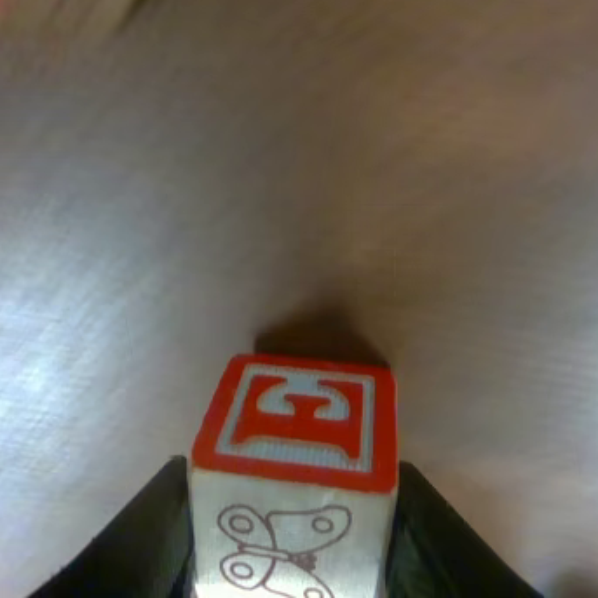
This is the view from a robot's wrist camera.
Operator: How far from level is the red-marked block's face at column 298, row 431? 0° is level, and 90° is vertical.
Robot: 85 deg
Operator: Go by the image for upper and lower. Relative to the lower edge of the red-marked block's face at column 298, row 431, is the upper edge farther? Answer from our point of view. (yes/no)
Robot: yes
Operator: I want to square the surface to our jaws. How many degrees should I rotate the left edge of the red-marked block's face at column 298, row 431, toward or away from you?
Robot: turn it away from me by 1 deg
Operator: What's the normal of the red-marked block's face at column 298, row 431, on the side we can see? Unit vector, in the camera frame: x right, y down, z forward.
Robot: (0.03, -0.82, -0.56)
